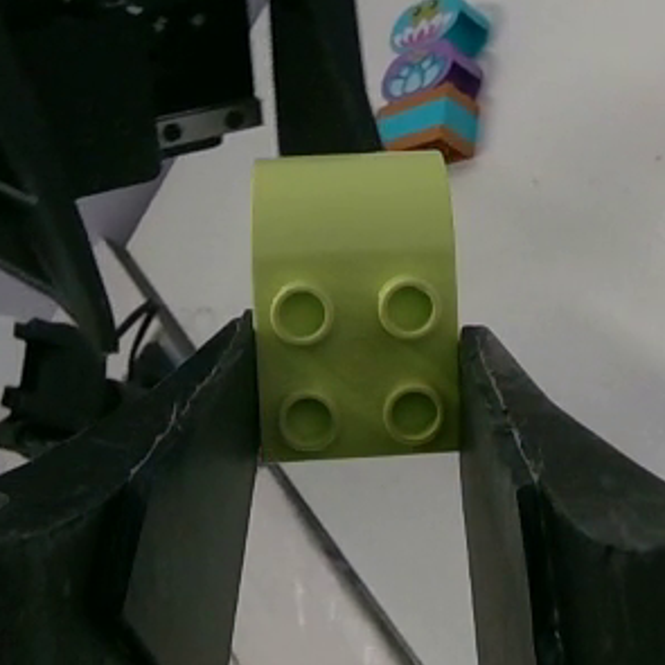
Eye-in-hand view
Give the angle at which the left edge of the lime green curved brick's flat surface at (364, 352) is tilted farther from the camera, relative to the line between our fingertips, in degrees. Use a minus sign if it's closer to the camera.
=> -4
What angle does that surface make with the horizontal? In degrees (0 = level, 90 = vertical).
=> 57 degrees.
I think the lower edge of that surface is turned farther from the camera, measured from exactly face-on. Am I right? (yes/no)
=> Yes.
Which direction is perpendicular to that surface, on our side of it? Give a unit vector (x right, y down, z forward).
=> x=-0.02, y=0.22, z=-0.98
